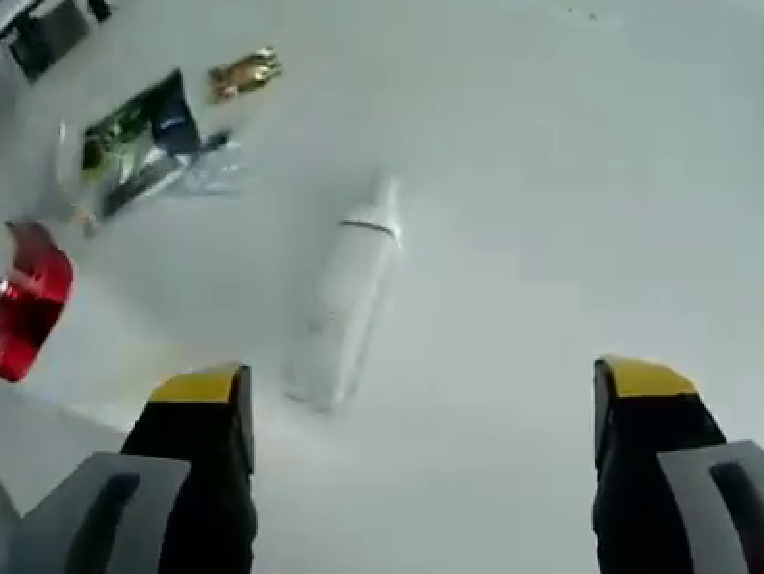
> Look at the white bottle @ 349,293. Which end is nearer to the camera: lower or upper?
the lower end
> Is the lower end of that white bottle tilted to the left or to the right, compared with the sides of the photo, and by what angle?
to the left by 18°
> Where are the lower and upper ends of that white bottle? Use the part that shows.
313,408 and 388,178
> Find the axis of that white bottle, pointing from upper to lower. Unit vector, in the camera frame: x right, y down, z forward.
(-0.26, 0.89, -0.38)
